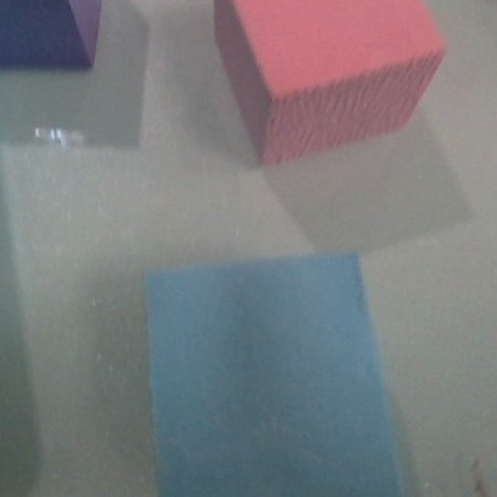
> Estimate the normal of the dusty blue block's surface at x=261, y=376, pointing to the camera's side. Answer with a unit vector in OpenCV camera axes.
[0.03, -0.32, -0.95]
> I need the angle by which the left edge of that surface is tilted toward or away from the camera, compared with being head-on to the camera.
Toward by 3 degrees
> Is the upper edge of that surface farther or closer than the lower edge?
Farther
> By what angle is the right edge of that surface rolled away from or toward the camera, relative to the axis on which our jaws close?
Toward by 5 degrees
